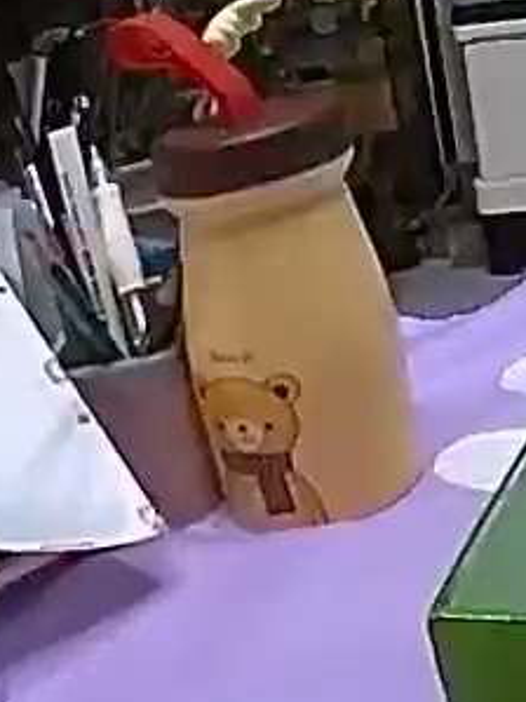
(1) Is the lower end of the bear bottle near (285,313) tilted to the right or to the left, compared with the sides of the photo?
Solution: Right.
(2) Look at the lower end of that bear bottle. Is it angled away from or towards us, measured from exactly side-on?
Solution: Away.
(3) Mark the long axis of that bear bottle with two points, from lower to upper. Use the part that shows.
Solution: (322,525) and (252,103)
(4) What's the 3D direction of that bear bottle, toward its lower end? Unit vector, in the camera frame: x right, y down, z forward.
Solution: (0.19, 0.95, 0.26)
